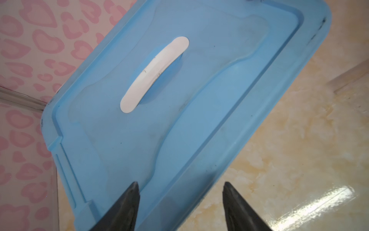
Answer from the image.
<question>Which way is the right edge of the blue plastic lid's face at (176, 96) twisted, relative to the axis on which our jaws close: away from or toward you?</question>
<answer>Toward me.</answer>
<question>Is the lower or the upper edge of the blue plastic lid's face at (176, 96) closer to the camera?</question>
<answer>The lower edge.</answer>
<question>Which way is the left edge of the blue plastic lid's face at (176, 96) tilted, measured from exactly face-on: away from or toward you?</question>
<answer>Away from me.</answer>
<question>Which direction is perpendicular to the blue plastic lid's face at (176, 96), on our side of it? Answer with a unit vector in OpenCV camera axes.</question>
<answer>x=-0.26, y=-0.30, z=-0.92</answer>
